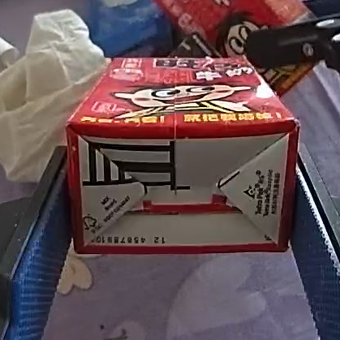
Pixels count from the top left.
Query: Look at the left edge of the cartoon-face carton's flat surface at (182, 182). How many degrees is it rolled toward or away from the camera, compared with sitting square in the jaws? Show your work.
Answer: Normal (right, down, forward): x=0.02, y=0.36, z=-0.93
Line between the fingertips: x=1.00, y=0.00, z=0.01
Result: 1° toward the camera
